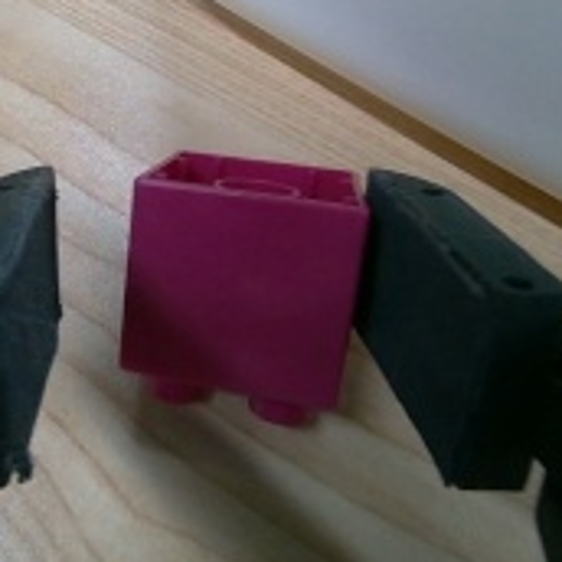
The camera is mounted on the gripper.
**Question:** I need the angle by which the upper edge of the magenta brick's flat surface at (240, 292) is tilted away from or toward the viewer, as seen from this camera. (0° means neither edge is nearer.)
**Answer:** 18° toward the viewer

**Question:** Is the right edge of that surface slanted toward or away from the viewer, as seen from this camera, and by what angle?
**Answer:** 0°

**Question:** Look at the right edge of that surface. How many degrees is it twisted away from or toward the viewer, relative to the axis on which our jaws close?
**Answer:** 7° toward the viewer

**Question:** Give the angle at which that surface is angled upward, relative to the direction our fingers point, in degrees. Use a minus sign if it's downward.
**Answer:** 6

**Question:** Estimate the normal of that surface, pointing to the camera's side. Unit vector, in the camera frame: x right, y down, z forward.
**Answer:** (0.05, 0.30, -0.95)

